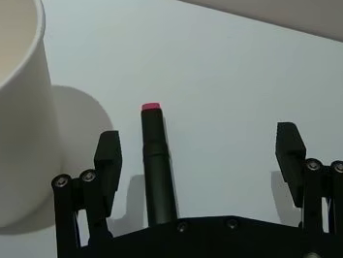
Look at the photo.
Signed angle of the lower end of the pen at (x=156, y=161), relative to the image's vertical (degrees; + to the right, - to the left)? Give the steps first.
Ends: lower (x=163, y=224); upper (x=150, y=103)
Result: 6
